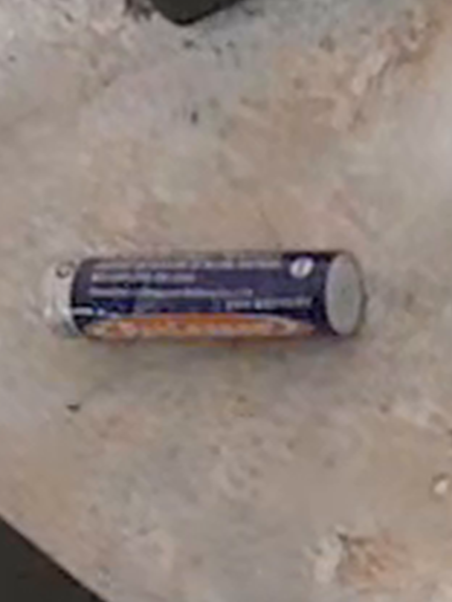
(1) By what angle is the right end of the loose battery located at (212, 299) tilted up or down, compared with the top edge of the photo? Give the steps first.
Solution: Ends: right (363, 295); left (59, 303)
Result: Up by 1°
